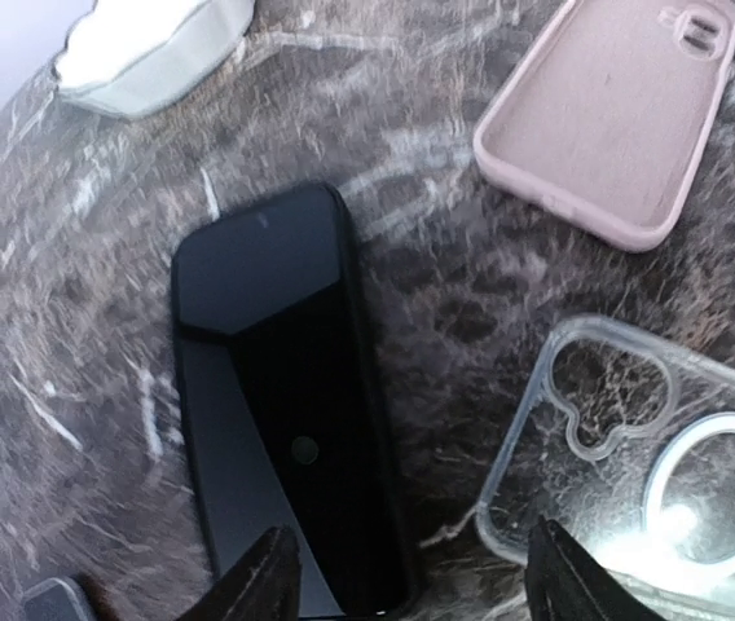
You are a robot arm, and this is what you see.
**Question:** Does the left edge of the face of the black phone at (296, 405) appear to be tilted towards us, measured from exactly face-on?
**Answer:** No

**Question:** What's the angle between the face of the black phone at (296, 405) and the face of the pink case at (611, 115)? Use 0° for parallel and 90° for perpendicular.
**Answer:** 1°

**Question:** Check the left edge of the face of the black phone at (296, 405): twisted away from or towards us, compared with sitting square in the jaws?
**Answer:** Away

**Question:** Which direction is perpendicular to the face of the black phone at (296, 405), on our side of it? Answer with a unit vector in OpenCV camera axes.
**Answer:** [-0.30, -0.22, -0.93]

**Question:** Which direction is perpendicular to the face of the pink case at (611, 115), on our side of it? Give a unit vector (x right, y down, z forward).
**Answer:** [-0.29, -0.25, -0.92]

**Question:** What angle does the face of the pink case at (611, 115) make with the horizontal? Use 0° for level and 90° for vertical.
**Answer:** 0°

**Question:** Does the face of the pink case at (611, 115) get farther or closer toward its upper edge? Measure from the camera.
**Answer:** Farther

